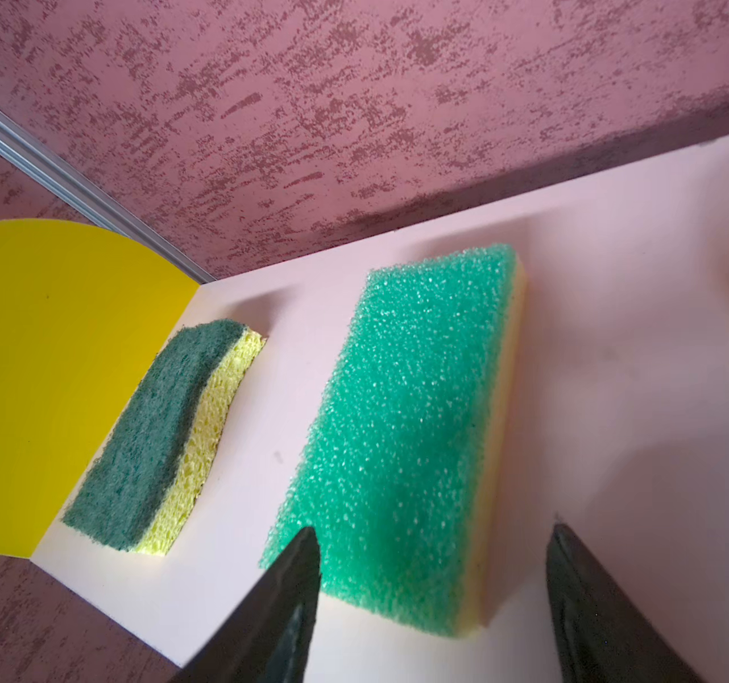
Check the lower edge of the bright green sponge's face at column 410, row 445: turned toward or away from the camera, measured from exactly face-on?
toward the camera
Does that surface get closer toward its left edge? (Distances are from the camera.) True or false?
false
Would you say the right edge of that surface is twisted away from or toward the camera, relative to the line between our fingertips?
toward the camera
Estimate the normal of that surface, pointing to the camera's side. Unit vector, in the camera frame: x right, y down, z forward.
[-0.58, -0.52, -0.63]
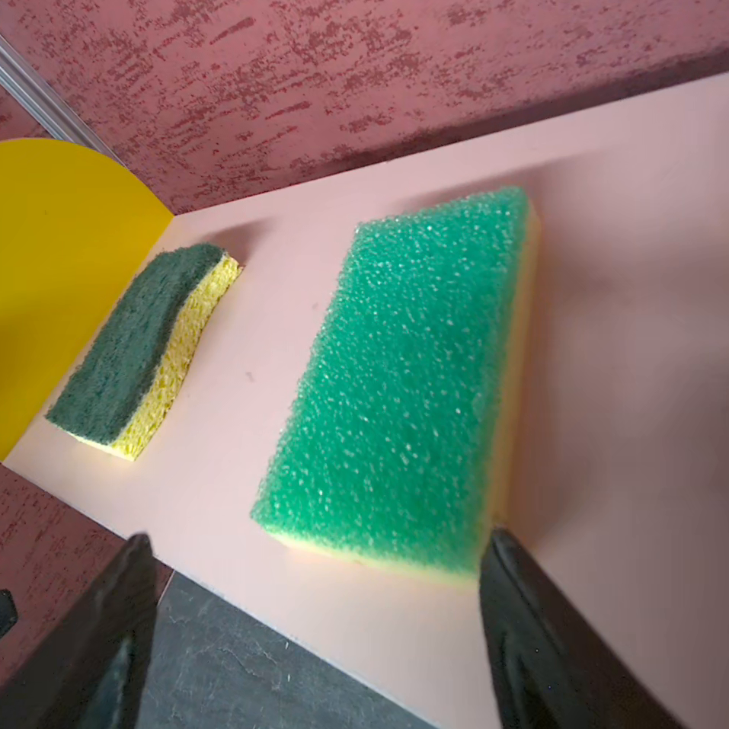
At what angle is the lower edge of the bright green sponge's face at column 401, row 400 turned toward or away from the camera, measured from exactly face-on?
toward the camera by 32 degrees
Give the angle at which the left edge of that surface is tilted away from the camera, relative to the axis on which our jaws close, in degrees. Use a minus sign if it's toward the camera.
35
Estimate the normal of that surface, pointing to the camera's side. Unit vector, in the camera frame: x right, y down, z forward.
[-0.50, -0.51, -0.69]
